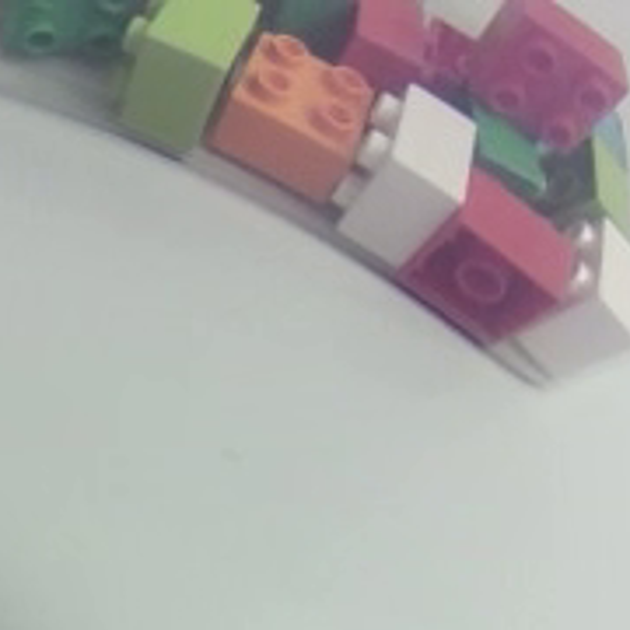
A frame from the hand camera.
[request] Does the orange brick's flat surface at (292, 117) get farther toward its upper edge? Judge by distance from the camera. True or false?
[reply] False
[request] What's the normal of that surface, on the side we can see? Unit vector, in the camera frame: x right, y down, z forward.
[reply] x=-0.30, y=0.79, z=-0.54
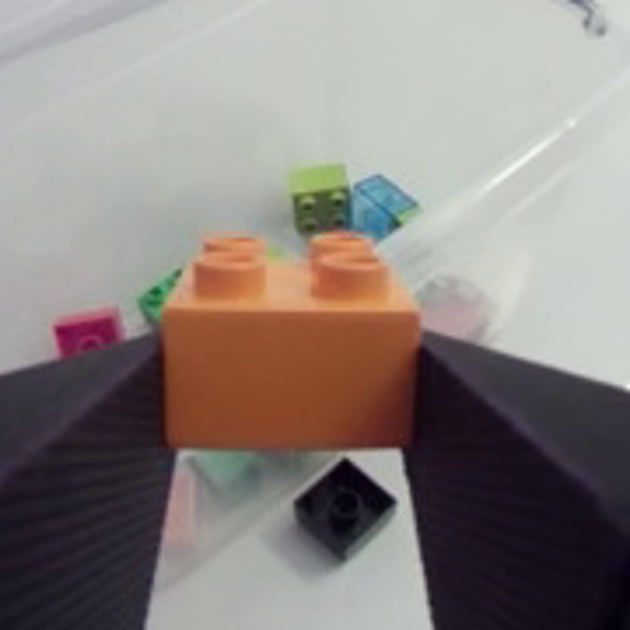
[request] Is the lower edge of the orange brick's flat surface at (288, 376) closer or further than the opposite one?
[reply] Further
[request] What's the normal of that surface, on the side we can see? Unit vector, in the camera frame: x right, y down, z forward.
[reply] x=0.05, y=0.34, z=-0.94
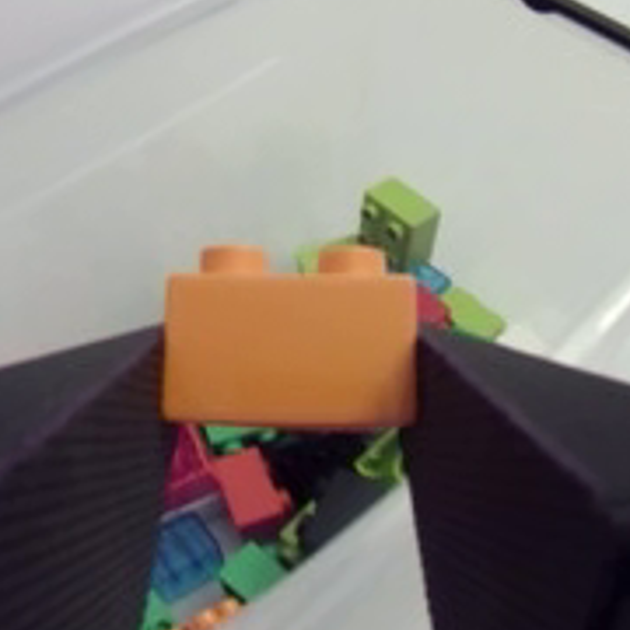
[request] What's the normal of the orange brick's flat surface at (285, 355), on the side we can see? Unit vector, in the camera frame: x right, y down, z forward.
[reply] x=0.01, y=-0.02, z=-1.00
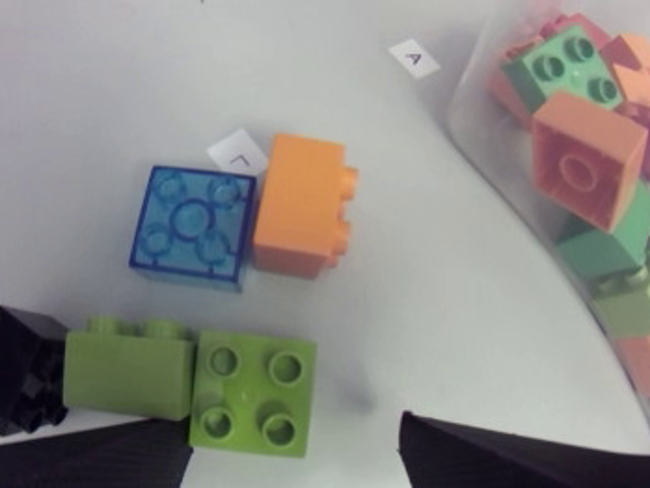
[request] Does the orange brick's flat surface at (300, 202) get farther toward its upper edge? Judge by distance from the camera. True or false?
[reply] True
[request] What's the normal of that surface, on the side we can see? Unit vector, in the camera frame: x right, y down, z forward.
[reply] x=0.14, y=-0.25, z=-0.96
